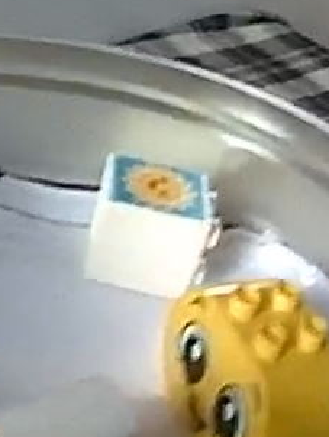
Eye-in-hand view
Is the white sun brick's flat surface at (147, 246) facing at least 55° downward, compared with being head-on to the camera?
No.
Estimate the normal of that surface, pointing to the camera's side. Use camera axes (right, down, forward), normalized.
[0.00, 0.49, -0.87]
